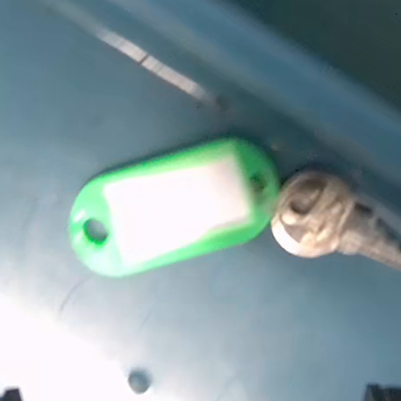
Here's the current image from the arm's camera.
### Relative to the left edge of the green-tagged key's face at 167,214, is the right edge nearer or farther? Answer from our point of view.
Nearer

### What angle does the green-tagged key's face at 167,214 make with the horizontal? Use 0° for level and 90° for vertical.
3°

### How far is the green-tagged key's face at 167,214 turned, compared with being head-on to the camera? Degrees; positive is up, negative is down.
-16

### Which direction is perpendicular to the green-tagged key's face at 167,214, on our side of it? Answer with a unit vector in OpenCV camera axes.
(-0.11, 0.25, -0.96)

